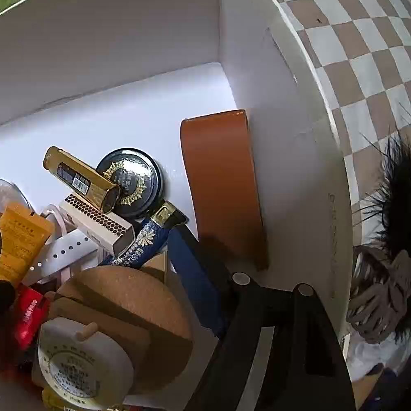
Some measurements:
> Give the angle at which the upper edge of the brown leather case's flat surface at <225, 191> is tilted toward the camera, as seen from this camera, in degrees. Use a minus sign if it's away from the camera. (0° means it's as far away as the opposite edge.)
8
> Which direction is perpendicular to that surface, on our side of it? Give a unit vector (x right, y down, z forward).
x=-0.22, y=0.18, z=-0.96
